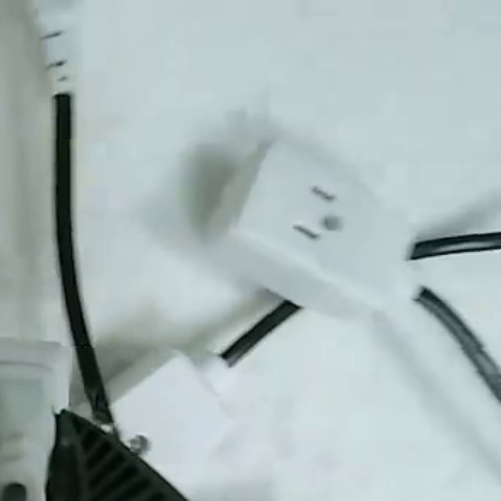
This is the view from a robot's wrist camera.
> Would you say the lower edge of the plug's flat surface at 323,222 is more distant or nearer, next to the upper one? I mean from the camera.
Nearer
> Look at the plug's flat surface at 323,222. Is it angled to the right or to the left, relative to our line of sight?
Right
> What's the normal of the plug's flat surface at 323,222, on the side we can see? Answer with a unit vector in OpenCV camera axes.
(0.47, -0.28, -0.84)
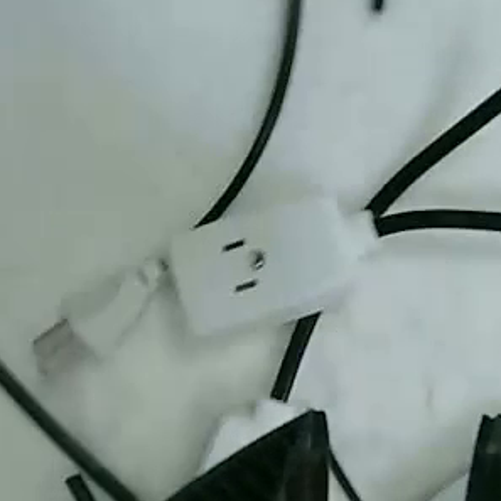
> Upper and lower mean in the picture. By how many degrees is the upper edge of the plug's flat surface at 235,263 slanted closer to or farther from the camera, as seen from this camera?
7° closer
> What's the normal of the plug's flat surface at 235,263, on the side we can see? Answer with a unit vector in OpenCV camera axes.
(-0.07, 0.11, -0.99)
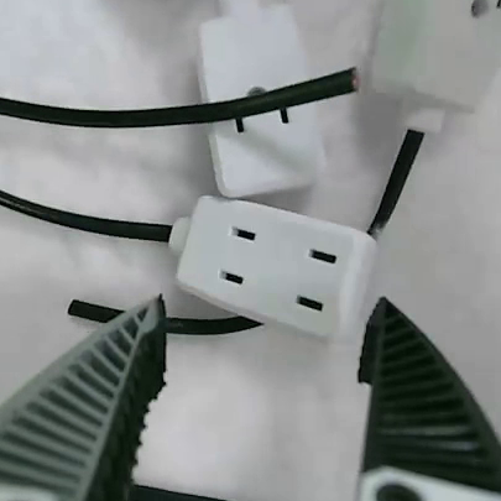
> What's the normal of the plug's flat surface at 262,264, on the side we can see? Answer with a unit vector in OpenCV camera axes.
(-0.34, -0.03, -0.94)
